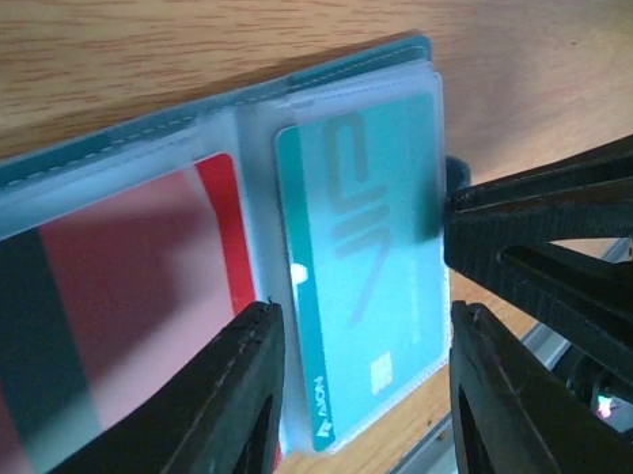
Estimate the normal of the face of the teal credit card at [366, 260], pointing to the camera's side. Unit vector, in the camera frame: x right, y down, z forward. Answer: (0.62, 0.27, -0.74)
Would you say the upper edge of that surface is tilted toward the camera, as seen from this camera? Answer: yes
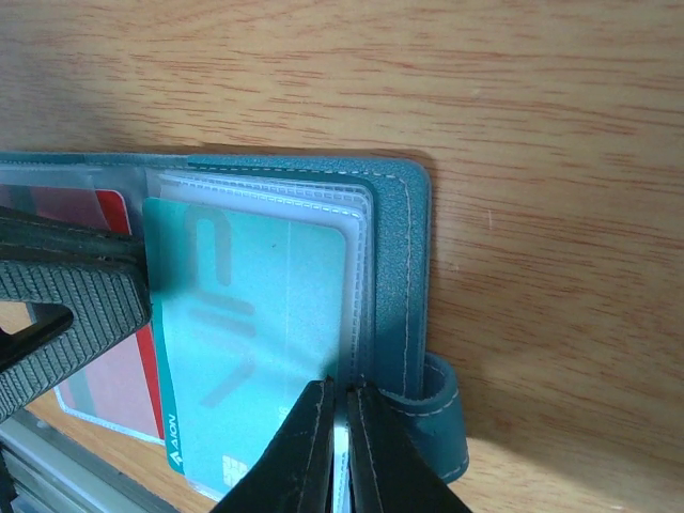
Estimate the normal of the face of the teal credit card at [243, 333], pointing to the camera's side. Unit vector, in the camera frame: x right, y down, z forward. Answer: (-0.41, 0.26, -0.87)
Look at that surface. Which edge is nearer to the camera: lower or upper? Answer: the upper edge
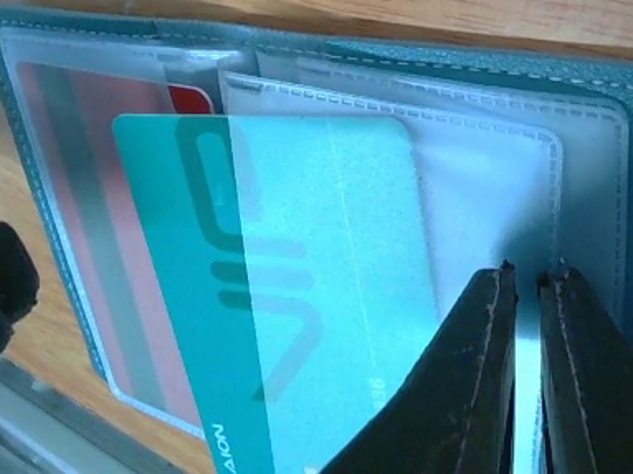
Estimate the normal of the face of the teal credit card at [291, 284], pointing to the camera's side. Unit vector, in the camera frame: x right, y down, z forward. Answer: (-0.52, 0.48, -0.71)
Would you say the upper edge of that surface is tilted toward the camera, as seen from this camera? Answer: yes
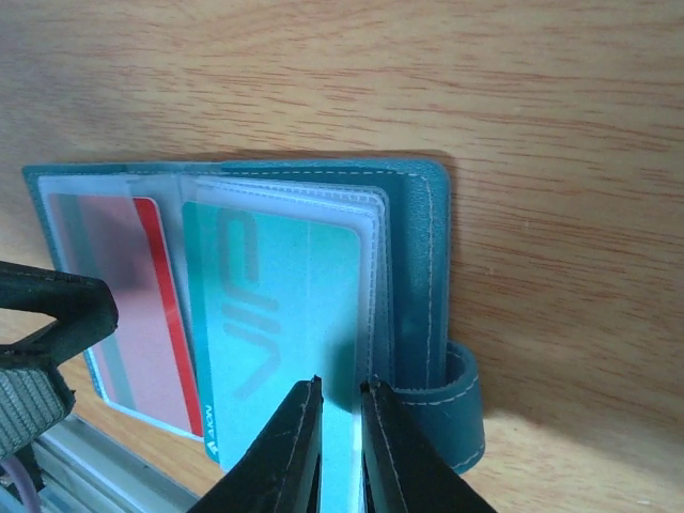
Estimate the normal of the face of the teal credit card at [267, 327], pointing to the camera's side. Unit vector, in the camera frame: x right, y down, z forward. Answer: (-0.52, 0.25, -0.82)
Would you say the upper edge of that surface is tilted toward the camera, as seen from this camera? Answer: yes
